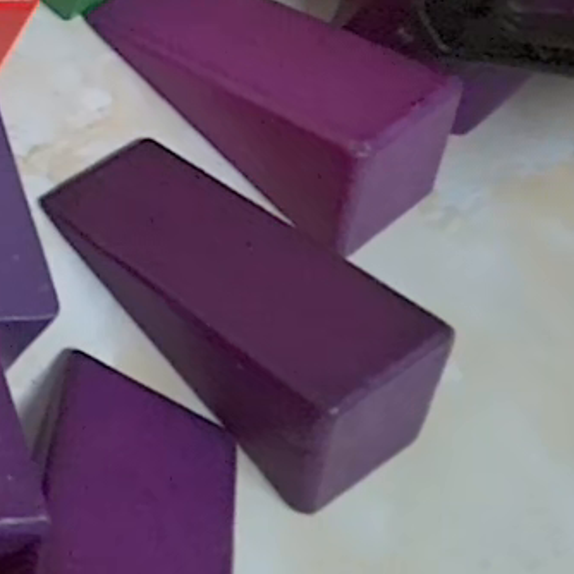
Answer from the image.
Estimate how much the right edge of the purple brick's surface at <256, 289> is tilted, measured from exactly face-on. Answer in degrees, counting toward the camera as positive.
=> -5
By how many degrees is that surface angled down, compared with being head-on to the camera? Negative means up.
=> -35
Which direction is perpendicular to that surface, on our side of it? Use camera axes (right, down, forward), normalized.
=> x=0.08, y=-0.57, z=-0.82
